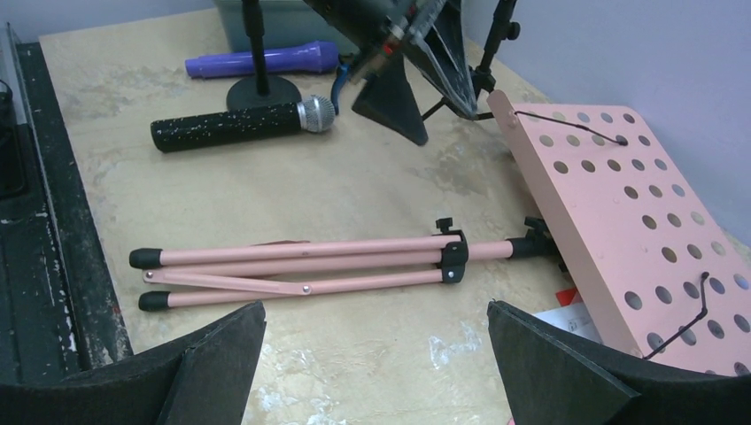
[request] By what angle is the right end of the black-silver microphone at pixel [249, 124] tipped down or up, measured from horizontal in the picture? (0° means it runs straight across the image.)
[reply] up by 9°
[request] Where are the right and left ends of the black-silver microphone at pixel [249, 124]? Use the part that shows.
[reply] [334, 111] and [153, 139]
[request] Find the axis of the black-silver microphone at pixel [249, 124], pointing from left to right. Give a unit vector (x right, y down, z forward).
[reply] x=0.96, y=-0.21, z=0.21
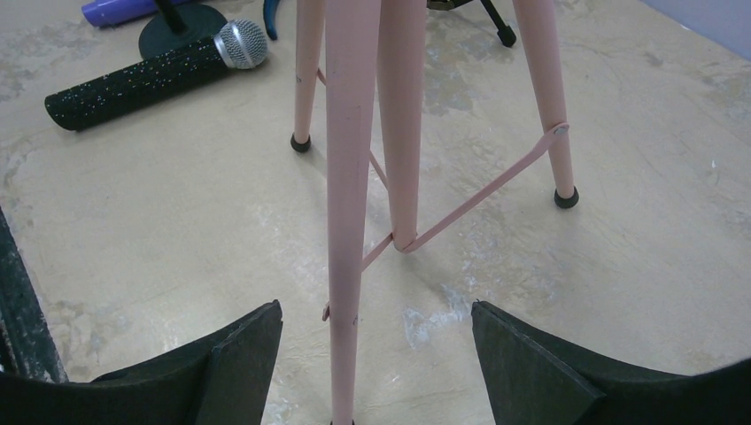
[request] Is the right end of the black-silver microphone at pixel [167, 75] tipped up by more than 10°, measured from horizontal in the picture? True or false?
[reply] true
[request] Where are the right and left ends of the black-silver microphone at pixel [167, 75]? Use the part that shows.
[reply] [265, 37] and [53, 120]
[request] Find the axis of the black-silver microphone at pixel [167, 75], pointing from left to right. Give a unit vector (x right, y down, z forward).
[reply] x=0.92, y=-0.39, z=0.06
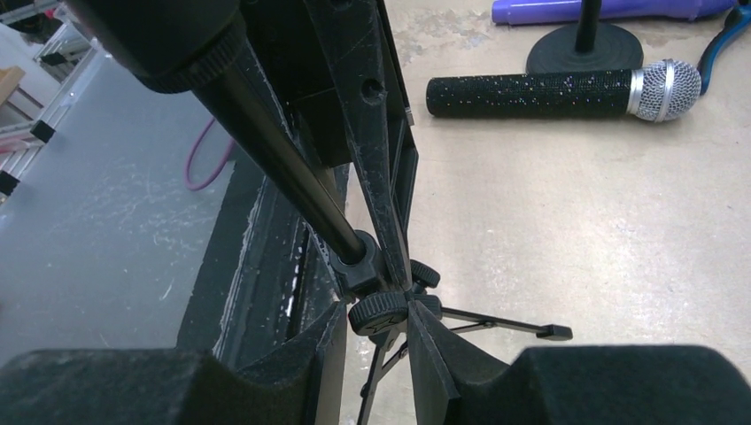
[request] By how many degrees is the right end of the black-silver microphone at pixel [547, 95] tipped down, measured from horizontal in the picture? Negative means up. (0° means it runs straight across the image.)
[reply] -2
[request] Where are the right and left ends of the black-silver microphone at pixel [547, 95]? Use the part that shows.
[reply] [700, 91] and [427, 99]
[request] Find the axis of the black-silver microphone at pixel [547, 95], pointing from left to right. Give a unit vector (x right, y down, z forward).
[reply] x=0.89, y=0.09, z=-0.45
